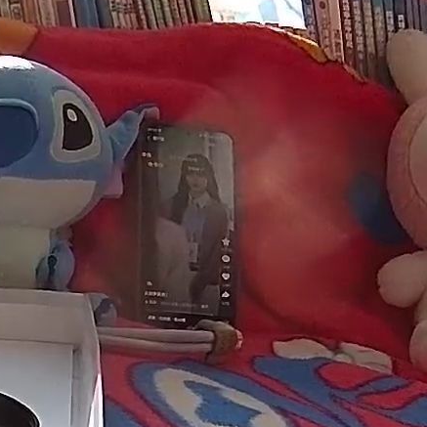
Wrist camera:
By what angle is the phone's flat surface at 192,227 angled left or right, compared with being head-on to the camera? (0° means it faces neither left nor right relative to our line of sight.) 14° right
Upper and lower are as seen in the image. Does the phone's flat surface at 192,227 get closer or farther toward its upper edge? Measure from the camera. farther
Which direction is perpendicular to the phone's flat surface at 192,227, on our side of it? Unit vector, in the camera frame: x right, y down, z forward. [0.26, -0.27, -0.93]
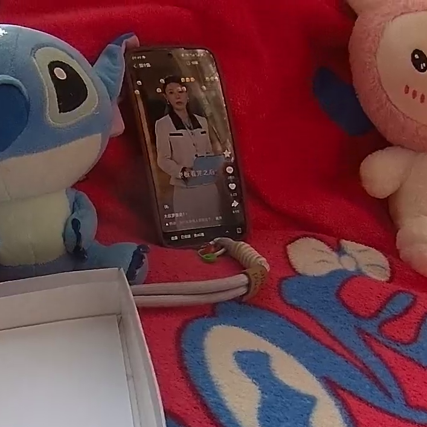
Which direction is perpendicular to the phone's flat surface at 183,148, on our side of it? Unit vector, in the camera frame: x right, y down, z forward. [0.34, 0.03, -0.94]
